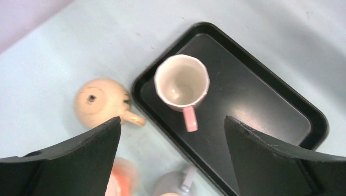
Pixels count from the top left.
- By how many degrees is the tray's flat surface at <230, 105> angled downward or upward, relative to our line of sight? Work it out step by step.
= Normal (right, down, forward): (-0.08, -0.21, -0.97)
Result: up by 10 degrees
